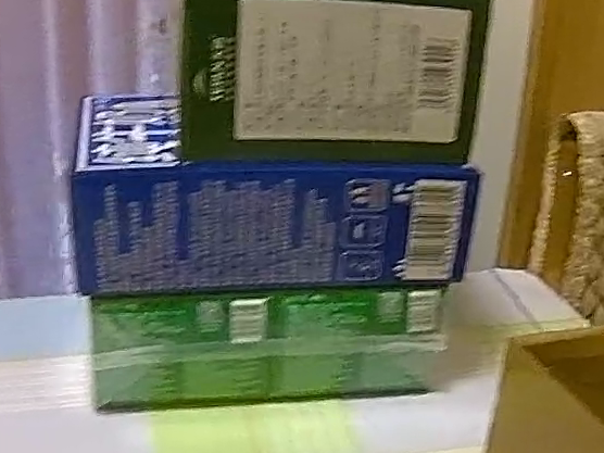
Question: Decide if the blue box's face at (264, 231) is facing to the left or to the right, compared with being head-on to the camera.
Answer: Right

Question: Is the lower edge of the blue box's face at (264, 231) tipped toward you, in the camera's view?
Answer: No

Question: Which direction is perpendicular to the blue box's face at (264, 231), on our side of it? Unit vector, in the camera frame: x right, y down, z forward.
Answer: x=0.22, y=0.38, z=-0.90

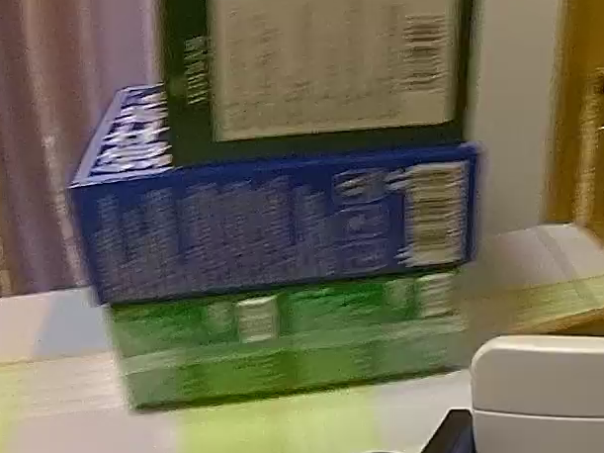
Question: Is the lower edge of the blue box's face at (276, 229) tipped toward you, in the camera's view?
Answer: No

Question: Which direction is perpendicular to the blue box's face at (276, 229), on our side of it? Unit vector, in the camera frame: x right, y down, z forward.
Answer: x=0.09, y=0.45, z=-0.89

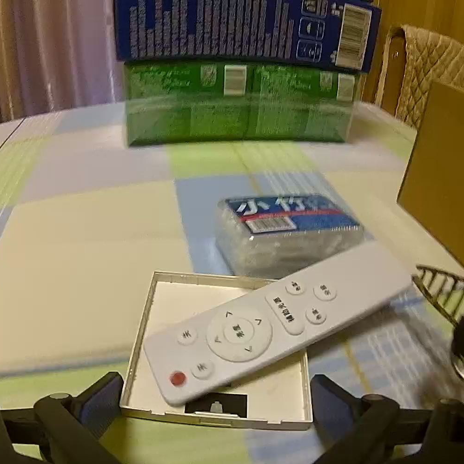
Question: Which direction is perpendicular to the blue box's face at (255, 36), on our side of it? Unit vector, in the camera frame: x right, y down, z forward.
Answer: x=0.25, y=0.61, z=-0.76

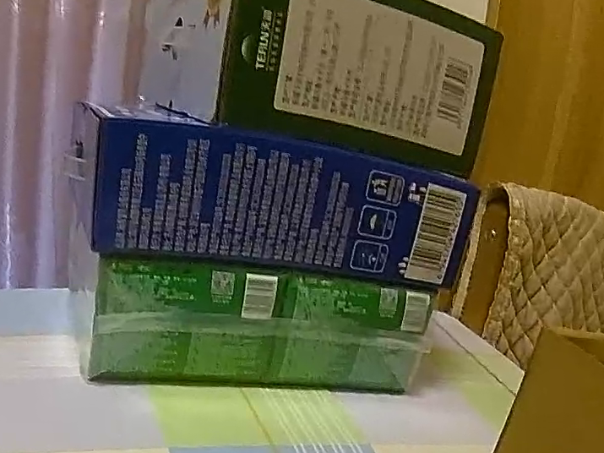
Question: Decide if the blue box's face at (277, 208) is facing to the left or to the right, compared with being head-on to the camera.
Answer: Right

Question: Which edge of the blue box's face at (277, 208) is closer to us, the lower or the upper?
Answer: Upper

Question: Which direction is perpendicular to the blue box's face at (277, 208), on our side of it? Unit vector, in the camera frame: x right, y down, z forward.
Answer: x=0.38, y=0.27, z=-0.88

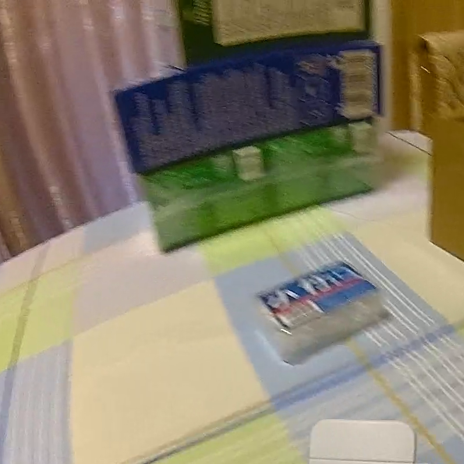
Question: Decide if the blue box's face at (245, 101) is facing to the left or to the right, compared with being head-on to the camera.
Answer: Right

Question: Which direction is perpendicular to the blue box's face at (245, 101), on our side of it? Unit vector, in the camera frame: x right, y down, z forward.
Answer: x=0.25, y=0.39, z=-0.89

